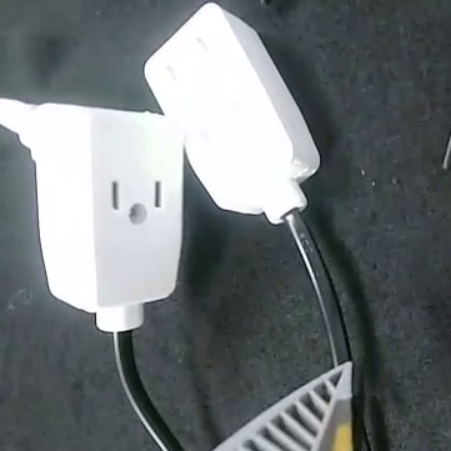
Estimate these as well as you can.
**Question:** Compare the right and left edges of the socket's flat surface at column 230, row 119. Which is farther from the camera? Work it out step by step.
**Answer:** Normal (right, down, forward): (-0.53, 0.02, -0.85)
Result: left

